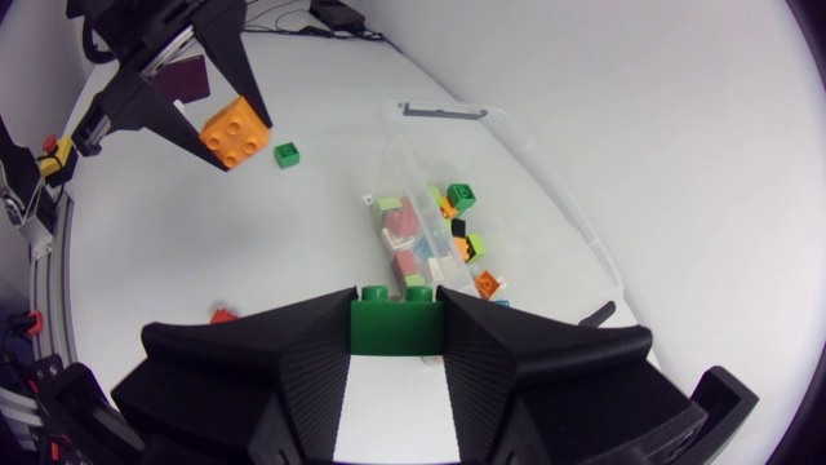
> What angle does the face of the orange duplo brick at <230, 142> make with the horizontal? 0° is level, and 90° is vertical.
73 degrees
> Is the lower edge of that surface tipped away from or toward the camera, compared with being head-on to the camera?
away
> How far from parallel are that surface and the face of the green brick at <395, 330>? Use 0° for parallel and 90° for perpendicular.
45 degrees
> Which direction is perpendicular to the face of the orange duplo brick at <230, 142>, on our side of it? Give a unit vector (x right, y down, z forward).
(0.29, 0.65, -0.70)
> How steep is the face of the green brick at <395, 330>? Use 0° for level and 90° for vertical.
37 degrees
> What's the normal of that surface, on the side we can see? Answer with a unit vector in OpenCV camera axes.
(0.04, 0.00, -1.00)
